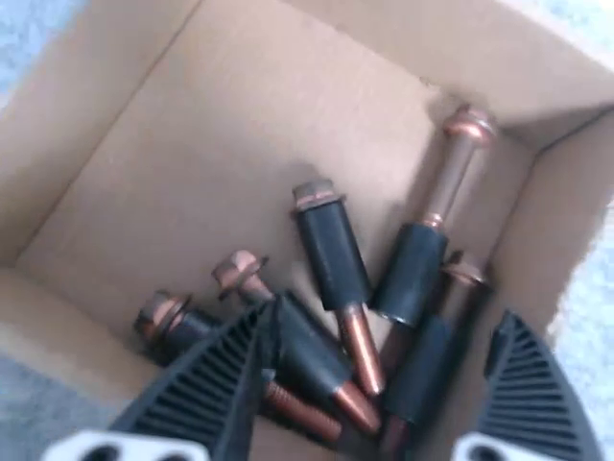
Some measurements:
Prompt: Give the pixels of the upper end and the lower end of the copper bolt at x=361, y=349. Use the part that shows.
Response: x=345, y=306 and x=378, y=394

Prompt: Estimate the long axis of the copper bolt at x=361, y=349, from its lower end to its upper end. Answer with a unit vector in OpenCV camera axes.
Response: [-0.35, -0.93, 0.07]

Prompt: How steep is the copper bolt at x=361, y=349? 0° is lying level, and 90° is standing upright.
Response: 2°

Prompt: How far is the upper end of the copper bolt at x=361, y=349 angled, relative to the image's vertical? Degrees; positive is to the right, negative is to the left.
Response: -21

